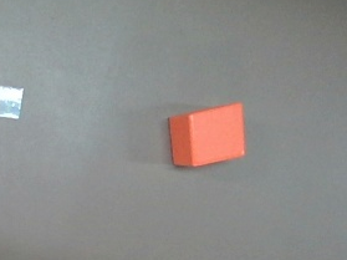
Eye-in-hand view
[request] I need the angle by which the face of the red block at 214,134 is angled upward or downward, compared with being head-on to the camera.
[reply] 6° downward
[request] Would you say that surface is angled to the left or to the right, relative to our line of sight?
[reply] to the right
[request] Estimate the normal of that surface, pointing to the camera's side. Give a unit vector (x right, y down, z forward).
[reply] [0.33, 0.07, -0.94]
